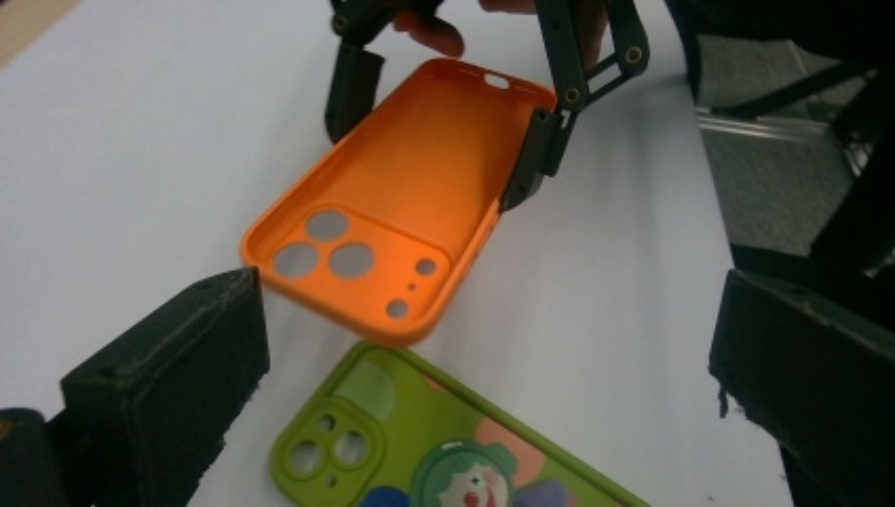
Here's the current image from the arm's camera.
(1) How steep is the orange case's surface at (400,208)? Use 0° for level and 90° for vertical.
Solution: 3°
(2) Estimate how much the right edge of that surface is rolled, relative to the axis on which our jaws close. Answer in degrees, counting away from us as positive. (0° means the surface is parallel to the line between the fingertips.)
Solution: 3
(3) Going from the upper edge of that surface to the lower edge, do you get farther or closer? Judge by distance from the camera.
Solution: closer
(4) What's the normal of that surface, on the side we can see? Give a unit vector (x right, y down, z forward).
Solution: (0.06, -0.59, -0.80)
